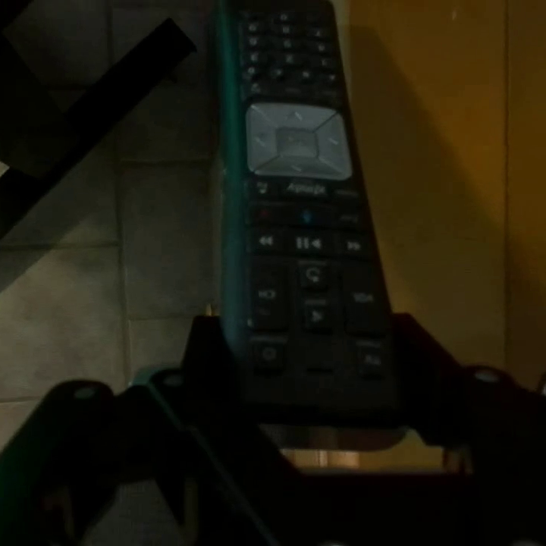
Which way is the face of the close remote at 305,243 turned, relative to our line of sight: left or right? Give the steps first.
Normal (right, down, forward): (0.18, -0.52, -0.84)
Result: Right
